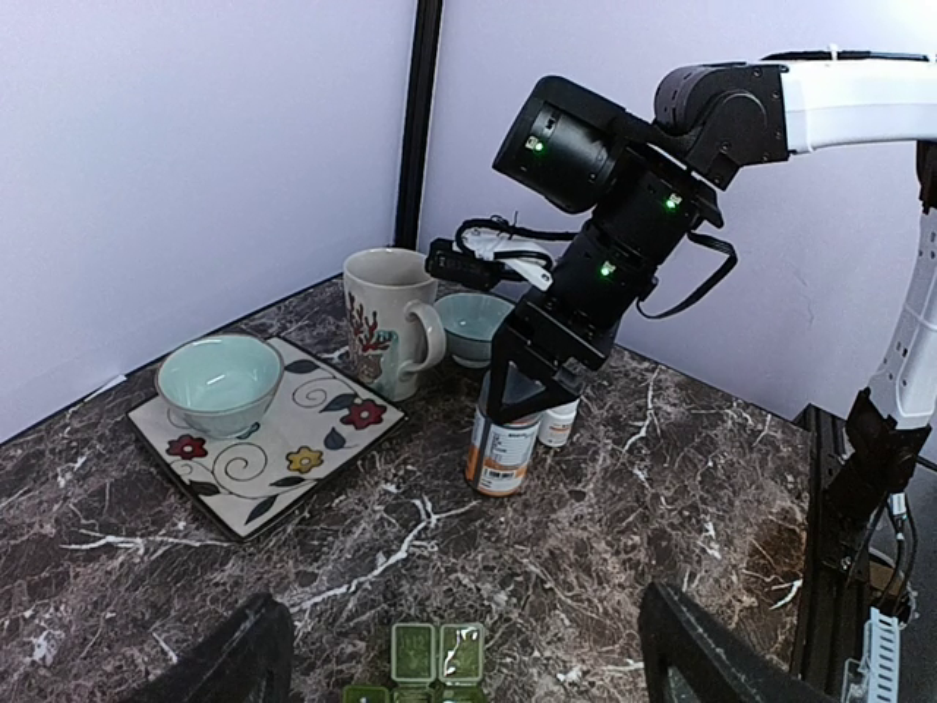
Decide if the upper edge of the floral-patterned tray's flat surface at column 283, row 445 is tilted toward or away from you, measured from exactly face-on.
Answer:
Away.
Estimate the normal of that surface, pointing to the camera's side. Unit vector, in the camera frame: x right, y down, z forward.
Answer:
[0.12, -0.84, -0.53]
